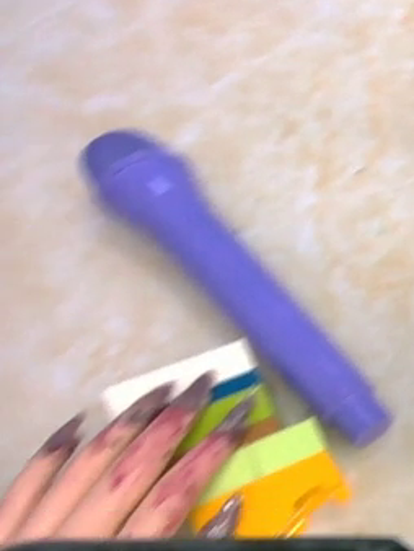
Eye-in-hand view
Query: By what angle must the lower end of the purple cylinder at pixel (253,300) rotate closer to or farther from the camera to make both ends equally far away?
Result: turn it 31° farther from the camera
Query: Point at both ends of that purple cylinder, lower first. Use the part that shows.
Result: (380,435) and (99,136)
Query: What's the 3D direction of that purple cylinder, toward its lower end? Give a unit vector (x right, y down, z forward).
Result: [0.51, 0.67, -0.54]
